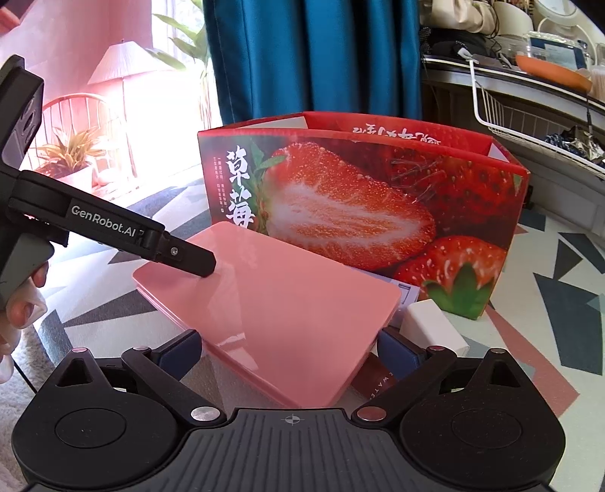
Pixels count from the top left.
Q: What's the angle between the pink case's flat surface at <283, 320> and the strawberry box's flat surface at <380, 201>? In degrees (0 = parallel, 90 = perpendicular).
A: 87°
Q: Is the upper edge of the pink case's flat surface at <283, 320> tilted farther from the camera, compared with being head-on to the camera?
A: yes
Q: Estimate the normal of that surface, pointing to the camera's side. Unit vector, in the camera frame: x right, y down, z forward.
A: [0.02, -0.81, -0.58]
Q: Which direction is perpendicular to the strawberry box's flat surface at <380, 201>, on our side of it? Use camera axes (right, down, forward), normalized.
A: [-0.51, 0.44, -0.74]
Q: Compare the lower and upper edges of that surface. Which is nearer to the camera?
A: upper
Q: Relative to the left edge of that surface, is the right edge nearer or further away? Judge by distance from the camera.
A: nearer
